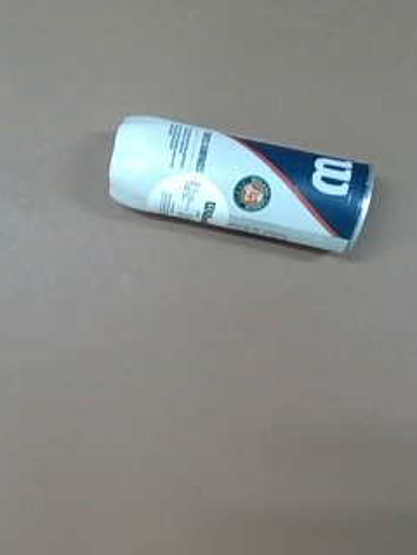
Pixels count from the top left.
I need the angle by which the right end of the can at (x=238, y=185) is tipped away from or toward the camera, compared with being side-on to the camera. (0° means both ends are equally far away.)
2° away

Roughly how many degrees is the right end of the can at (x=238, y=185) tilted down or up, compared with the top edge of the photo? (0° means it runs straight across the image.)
15° down

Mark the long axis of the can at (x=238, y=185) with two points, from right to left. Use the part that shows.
(x=364, y=220) and (x=112, y=150)

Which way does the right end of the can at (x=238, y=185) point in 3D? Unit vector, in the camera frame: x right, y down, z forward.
x=0.96, y=0.26, z=0.02

